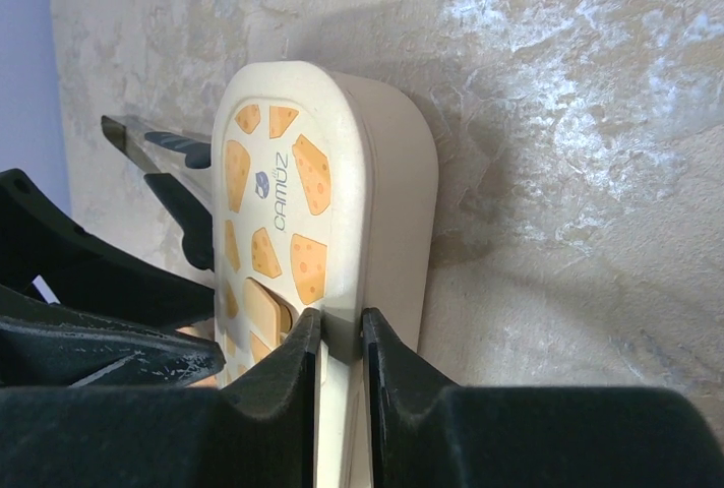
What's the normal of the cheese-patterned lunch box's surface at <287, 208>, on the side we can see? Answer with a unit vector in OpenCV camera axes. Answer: (-0.75, 0.13, -0.65)
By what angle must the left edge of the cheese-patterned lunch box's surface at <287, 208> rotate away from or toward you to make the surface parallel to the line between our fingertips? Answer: turn it toward me by 50 degrees
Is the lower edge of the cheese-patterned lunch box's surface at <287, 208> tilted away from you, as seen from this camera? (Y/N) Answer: Y
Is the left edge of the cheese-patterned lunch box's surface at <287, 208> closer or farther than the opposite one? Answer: farther
